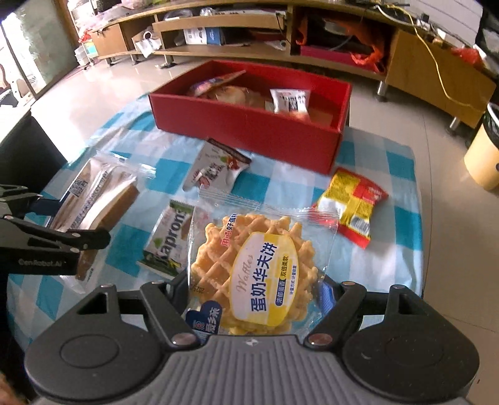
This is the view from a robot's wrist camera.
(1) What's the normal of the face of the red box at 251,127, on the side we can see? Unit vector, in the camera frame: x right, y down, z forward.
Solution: x=-0.42, y=0.72, z=-0.55
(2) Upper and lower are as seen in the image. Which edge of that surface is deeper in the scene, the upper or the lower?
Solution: The lower edge.
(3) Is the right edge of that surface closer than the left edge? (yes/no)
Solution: Yes.
